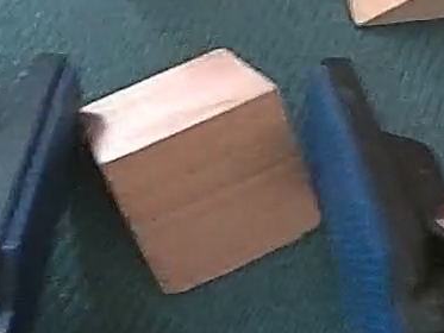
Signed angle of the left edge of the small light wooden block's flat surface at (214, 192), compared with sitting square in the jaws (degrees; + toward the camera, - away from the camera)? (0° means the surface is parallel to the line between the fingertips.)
15
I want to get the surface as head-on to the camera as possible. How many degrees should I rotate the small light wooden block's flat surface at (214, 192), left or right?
turn it 19° left
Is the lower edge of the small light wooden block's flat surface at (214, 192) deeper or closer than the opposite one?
deeper
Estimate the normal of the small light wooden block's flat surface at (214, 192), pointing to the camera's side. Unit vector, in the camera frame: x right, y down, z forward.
x=0.31, y=0.37, z=-0.88
